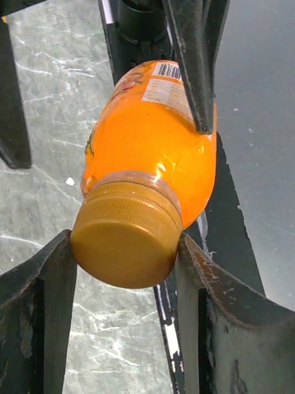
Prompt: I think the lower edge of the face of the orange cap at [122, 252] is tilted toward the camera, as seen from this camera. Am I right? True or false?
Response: false

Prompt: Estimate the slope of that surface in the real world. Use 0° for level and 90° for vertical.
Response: 58 deg

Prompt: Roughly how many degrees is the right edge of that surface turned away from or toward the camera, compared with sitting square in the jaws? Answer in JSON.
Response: {"direction": "toward", "degrees": 10}

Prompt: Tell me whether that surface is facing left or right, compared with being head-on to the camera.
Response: left

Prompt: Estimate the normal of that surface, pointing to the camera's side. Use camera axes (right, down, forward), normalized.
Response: (-0.17, 0.62, -0.76)

